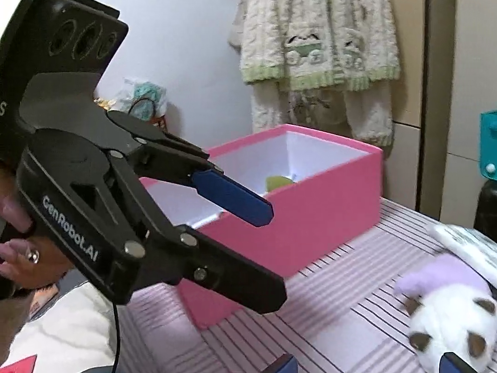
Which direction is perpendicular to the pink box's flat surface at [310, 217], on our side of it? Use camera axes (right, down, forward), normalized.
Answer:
x=0.52, y=0.27, z=-0.81
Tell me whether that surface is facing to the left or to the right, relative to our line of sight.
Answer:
to the right
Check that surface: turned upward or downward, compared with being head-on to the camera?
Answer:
downward
